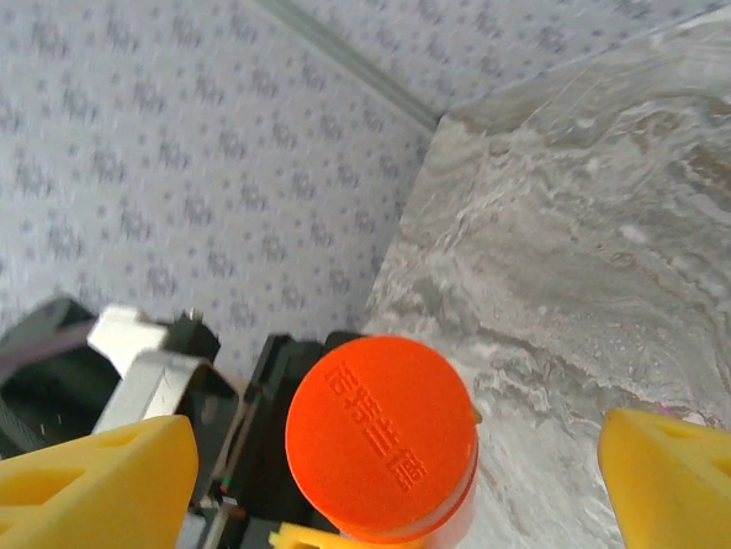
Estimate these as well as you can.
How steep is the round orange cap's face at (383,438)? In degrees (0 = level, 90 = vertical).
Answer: 48 degrees.
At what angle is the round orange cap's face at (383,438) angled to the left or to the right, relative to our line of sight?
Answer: 5 degrees left.
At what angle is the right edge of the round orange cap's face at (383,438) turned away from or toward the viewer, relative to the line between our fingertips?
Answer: 3 degrees toward.
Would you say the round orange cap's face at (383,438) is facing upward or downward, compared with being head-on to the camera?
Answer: Up.
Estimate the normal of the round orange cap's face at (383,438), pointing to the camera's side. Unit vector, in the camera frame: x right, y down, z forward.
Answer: x=-0.11, y=-0.47, z=-0.87
